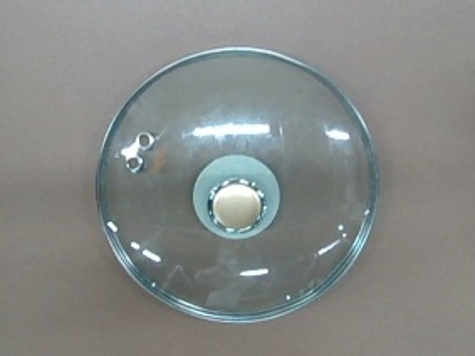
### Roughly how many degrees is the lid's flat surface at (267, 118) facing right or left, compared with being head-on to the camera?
right by 4°

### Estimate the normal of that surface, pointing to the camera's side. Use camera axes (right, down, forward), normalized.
[0.03, 0.21, -0.98]

